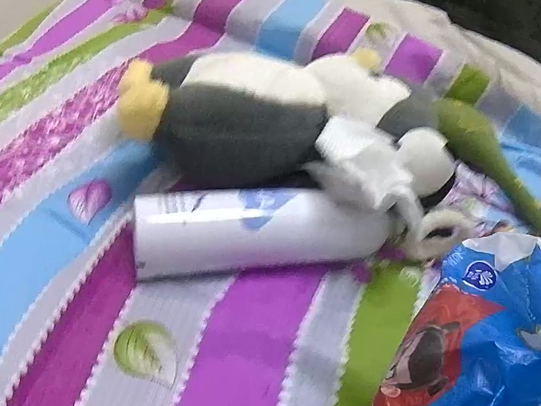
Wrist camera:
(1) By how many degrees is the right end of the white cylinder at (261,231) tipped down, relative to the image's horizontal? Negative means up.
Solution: -3
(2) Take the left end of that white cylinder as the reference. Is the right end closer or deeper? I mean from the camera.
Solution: Deeper.
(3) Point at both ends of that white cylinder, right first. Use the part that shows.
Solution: (389,227) and (134,240)
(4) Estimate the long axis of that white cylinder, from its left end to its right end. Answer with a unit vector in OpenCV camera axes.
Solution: [0.94, 0.00, 0.34]
